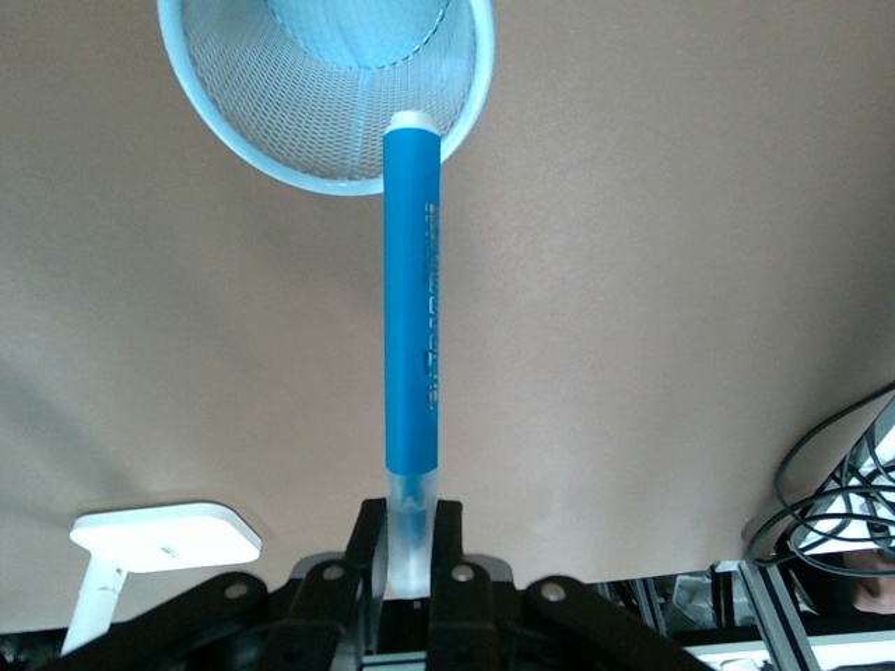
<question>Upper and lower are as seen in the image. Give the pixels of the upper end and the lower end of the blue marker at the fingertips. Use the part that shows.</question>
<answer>(410, 112) and (414, 597)</answer>
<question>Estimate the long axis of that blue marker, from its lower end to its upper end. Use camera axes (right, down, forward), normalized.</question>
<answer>x=0.00, y=-0.99, z=-0.16</answer>
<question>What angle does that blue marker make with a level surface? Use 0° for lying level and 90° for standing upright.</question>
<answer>37 degrees</answer>
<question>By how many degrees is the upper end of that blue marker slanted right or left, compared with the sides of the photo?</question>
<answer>1 degree left</answer>
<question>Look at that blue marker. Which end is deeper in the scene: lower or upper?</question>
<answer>lower</answer>
